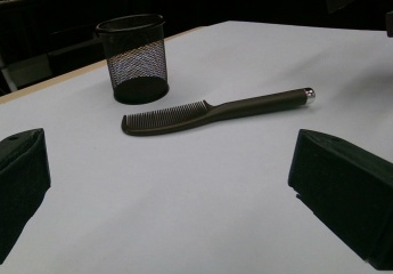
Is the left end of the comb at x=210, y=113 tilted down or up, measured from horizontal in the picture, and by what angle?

Down by 9°

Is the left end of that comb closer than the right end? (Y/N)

Y

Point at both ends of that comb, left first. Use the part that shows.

x=122, y=128 and x=315, y=96

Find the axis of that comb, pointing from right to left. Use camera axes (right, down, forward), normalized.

(-0.98, 0.16, -0.08)

